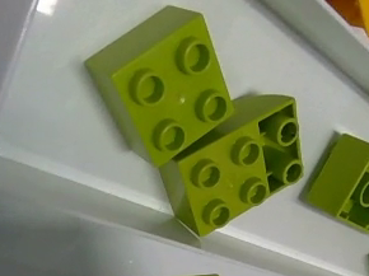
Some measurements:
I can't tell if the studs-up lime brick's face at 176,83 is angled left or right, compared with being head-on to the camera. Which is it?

Right

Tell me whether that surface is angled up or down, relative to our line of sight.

Down

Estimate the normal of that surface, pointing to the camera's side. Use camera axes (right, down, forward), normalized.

x=0.49, y=0.29, z=-0.82

